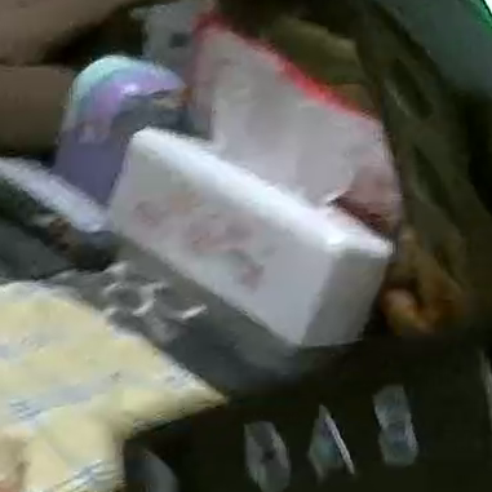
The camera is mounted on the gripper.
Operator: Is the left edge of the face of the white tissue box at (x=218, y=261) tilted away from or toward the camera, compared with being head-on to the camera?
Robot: Away.
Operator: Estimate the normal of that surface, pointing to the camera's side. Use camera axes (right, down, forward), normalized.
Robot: x=-0.41, y=-0.05, z=-0.91
